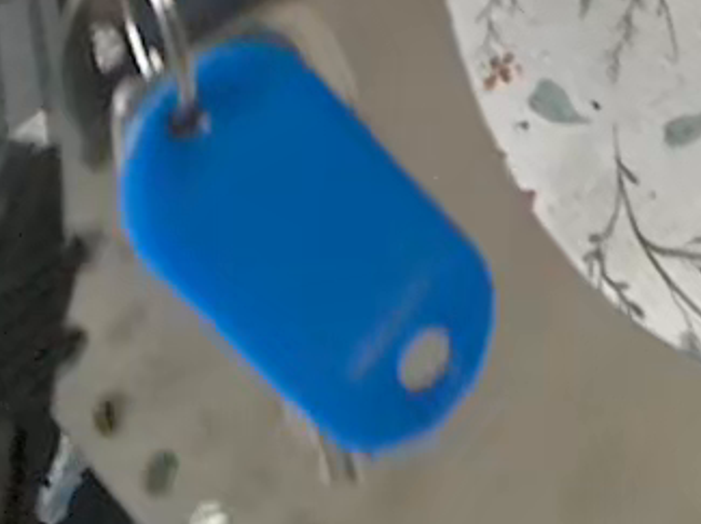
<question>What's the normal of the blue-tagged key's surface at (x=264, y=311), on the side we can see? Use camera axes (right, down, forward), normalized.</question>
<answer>[0.22, 0.22, -0.95]</answer>
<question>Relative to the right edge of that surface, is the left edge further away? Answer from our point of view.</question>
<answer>no</answer>
